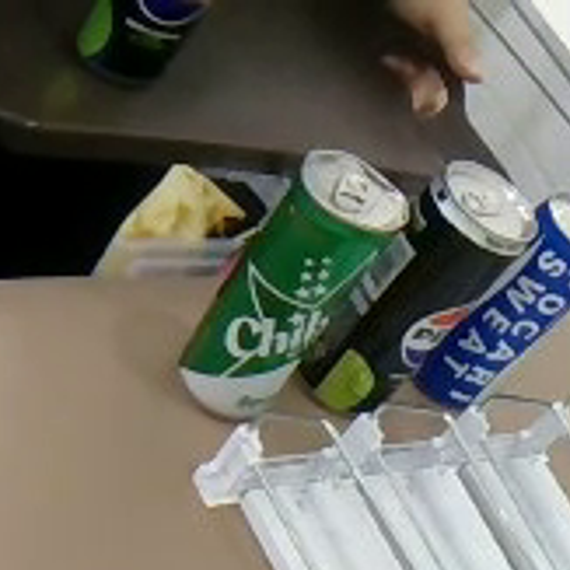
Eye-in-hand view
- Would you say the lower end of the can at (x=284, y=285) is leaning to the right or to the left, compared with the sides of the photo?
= Left.
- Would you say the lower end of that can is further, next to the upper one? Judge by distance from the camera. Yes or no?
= Yes.
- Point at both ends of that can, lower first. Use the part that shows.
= (x=206, y=408) and (x=367, y=165)
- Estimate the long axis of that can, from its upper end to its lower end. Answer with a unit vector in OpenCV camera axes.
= [-0.44, 0.70, 0.56]
